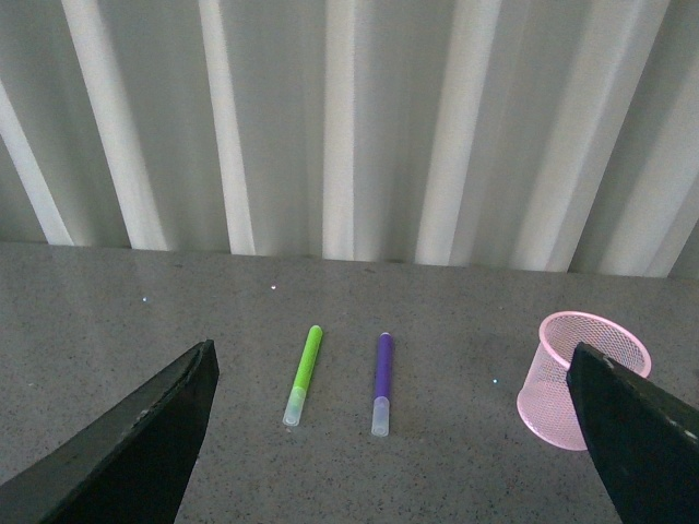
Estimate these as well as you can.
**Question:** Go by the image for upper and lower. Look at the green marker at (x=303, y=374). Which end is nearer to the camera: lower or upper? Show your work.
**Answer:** Ends: lower (x=289, y=425); upper (x=317, y=325)
Axis, upper to lower (right, down, forward): [-0.12, 0.53, -0.84]
Result: the lower end

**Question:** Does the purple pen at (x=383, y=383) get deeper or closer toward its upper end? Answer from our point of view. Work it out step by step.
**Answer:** Ends: upper (x=386, y=333); lower (x=379, y=436)
Axis, lower to upper (right, down, forward): [0.11, -0.49, 0.87]
Result: deeper

